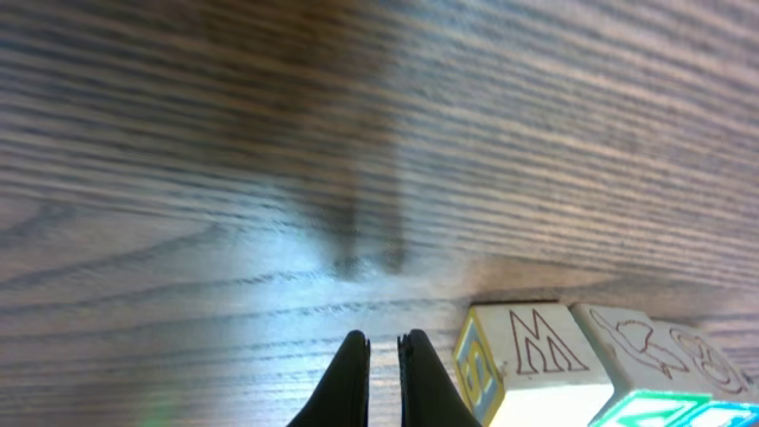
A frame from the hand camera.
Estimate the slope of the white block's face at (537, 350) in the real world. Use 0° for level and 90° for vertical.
84°.
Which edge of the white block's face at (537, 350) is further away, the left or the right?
Right.
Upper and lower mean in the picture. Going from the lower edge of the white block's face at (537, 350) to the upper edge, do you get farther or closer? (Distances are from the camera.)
Farther.
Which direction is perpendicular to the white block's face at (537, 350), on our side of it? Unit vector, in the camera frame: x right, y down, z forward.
[0.10, -0.86, -0.50]
